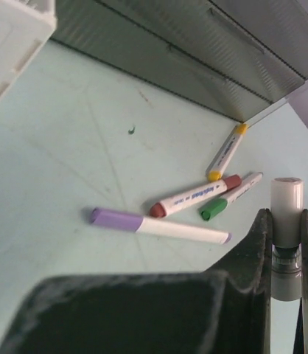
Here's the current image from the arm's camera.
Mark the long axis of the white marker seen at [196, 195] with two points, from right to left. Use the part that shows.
[240, 179] and [149, 213]
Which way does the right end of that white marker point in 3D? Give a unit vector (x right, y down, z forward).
x=0.71, y=-0.19, z=0.68
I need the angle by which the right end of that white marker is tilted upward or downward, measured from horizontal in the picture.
20° upward.
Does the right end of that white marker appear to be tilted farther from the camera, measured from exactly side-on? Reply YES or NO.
YES
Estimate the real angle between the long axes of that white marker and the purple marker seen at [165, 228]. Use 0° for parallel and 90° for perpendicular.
29°.
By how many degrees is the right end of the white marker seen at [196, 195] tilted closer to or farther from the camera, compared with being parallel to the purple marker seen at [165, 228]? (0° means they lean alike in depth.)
11° farther from the camera.
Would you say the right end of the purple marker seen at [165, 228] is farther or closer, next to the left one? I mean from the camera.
Farther.
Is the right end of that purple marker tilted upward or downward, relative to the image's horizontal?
Downward.
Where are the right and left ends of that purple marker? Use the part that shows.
[230, 239] and [90, 215]
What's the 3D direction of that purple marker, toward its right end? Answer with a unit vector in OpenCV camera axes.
x=0.82, y=0.27, z=0.50
